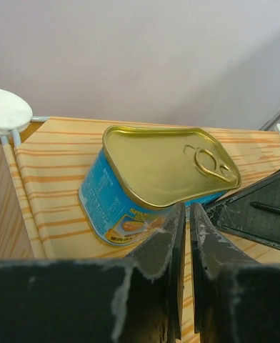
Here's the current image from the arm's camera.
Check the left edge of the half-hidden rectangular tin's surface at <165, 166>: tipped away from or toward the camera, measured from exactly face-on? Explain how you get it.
Normal (right, down, forward): [0.45, -0.60, -0.66]
Result: Toward the camera
